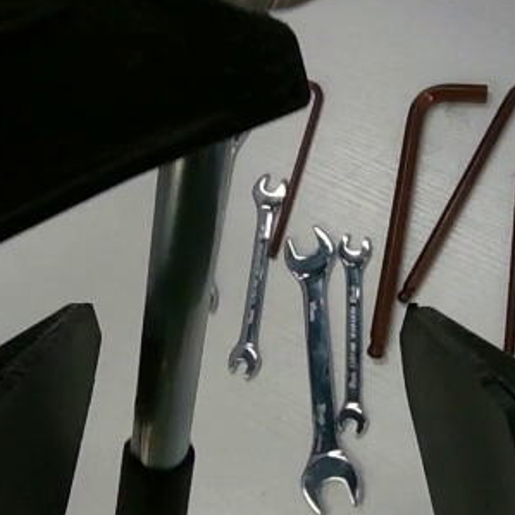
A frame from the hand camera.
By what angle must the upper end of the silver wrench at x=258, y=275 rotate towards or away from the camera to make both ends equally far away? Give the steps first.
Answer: Ends: upper x=273, y=175; lower x=243, y=377
Axis, lower to upper (right, down, forward): (0.15, -0.97, 0.19)
Result: Turn it 9° towards the camera
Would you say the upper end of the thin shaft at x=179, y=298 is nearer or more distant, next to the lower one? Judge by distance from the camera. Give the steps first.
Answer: Ends: upper x=198, y=135; lower x=160, y=468
Axis, lower to upper (right, down, forward): (0.15, -0.88, -0.46)
Result: Nearer
